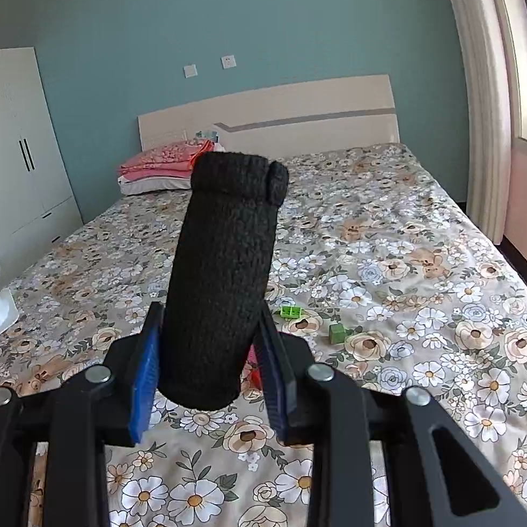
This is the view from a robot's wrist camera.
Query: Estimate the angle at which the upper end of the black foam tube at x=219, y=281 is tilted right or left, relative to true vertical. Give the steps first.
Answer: Ends: upper x=246, y=153; lower x=190, y=407
Axis, lower to upper (right, down, forward): x=0.21, y=-0.98, z=-0.06
Up: x=-0.15, y=-0.86, z=-0.48
Result: 28 degrees right
